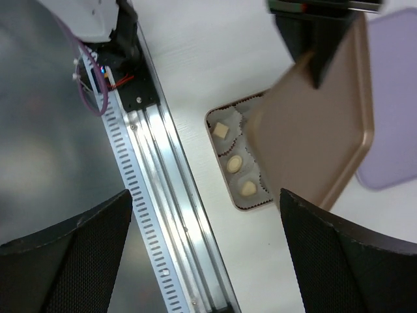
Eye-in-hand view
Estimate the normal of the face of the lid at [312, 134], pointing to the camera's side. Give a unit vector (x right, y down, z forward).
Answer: x=0.61, y=0.25, z=-0.75
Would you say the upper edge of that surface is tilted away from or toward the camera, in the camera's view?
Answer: Toward
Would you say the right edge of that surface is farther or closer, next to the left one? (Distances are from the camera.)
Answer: Farther
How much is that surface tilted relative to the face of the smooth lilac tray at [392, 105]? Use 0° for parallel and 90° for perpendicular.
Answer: 44°
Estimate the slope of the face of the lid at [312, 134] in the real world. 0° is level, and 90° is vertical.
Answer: 44°
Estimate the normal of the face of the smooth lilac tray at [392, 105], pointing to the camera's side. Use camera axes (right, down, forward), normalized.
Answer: x=-0.03, y=-0.04, z=-1.00
